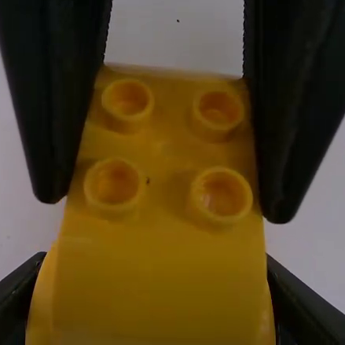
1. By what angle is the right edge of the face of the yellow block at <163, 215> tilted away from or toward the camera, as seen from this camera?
4° away.
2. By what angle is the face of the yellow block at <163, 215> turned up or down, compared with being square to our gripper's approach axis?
41° up.
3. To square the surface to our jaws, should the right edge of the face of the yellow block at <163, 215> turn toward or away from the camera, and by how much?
Turn it 1° toward the camera.
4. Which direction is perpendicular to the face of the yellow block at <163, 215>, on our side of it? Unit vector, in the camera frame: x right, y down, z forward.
x=0.09, y=-0.22, z=-0.97
